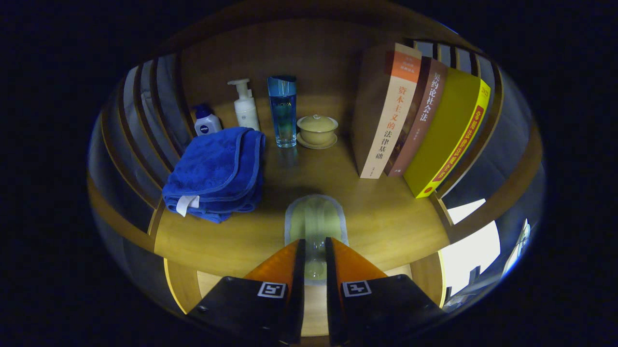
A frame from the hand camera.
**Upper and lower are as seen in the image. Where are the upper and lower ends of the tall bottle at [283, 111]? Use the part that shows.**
[282, 75] and [286, 147]

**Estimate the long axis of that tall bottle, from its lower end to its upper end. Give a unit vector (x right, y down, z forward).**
x=0.03, y=-0.64, z=-0.77

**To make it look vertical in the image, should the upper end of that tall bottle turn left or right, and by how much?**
Turn it right by 4°.

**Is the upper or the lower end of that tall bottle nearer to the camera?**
Upper.

